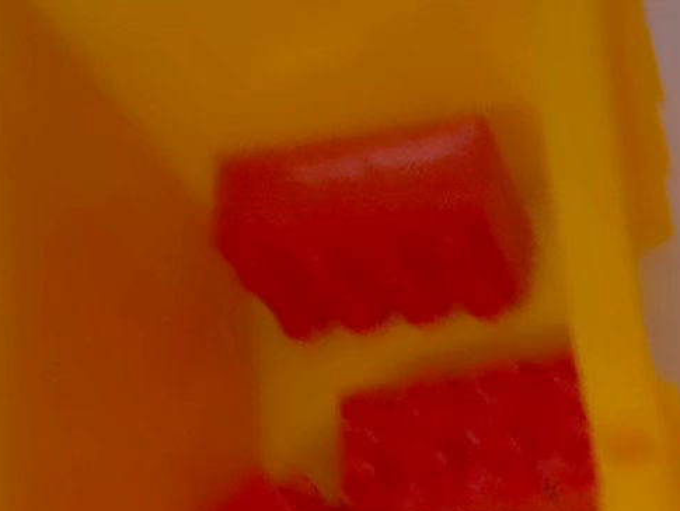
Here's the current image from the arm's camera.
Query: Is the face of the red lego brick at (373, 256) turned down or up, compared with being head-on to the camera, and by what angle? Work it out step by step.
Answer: Normal (right, down, forward): x=-0.21, y=0.64, z=-0.74
Result: Down by 41°
